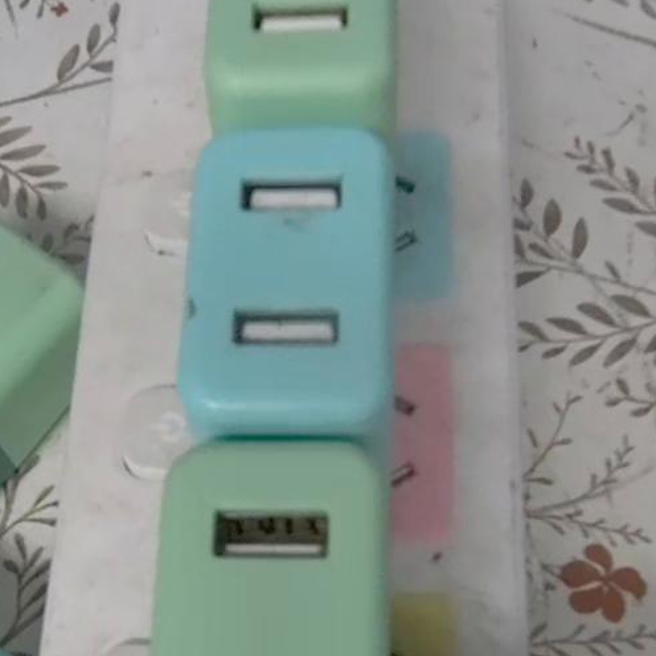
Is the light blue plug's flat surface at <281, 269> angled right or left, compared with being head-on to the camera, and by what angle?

4° left

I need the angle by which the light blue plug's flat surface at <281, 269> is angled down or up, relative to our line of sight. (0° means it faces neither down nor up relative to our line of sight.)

35° up

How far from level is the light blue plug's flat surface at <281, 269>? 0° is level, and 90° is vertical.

1°

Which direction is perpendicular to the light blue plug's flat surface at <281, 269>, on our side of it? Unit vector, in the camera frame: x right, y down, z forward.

(-0.01, -0.53, -0.85)

